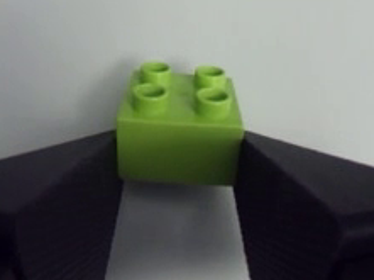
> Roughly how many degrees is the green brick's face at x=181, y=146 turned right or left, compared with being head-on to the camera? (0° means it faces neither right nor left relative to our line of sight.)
left by 2 degrees
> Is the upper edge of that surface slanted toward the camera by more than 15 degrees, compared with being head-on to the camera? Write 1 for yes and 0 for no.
1
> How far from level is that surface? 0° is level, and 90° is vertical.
46 degrees
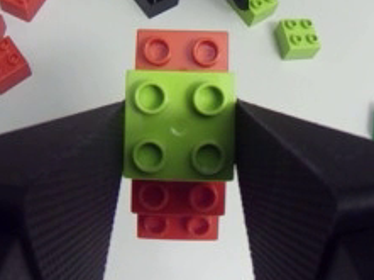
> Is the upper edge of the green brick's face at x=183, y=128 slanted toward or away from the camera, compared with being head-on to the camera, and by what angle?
toward by 6 degrees
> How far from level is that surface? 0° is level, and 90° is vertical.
29 degrees
